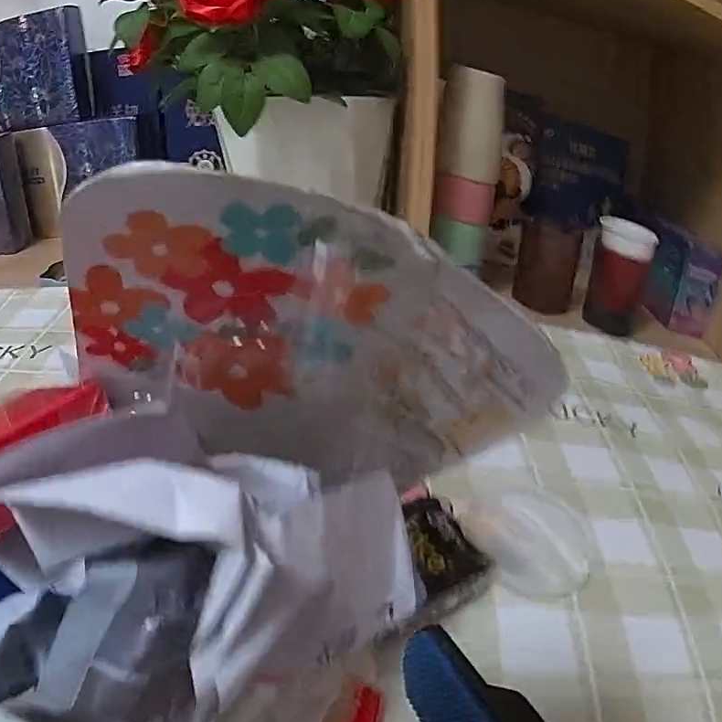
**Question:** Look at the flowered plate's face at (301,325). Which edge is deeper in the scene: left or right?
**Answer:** the left edge

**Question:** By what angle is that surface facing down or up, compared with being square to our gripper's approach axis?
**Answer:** down by 42°

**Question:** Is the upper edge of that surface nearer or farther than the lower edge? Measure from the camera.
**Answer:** nearer

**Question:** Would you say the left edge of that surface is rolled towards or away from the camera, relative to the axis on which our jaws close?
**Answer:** away from the camera

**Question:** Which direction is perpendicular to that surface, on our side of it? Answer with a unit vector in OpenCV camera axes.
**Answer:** x=-0.08, y=0.67, z=-0.74

